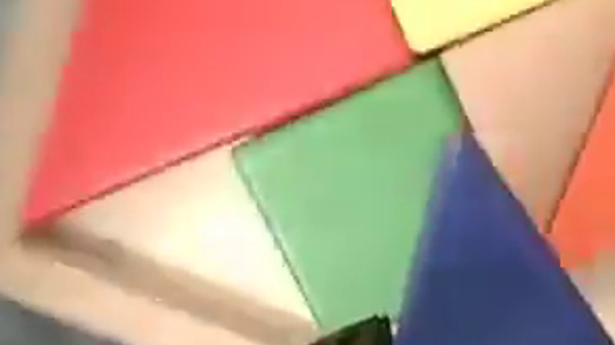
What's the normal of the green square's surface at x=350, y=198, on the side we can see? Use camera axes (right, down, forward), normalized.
[-0.29, 0.21, -0.93]
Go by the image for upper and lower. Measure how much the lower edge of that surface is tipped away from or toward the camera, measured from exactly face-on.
Away by 14 degrees.
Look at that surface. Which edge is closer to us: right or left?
Right.
